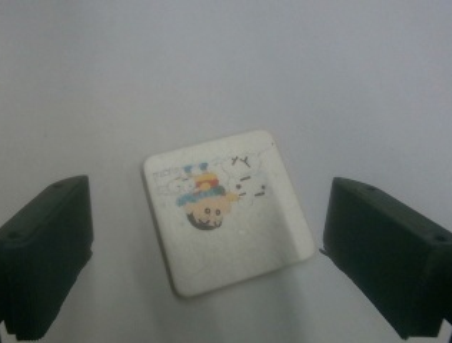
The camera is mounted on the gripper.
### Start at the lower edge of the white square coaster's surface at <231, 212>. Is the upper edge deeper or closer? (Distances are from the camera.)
Deeper

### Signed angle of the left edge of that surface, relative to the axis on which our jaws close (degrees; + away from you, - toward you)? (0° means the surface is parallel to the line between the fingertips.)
-1

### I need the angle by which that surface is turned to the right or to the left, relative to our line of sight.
Right by 10 deg

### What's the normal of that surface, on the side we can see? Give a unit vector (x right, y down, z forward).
(0.16, -0.29, -0.95)

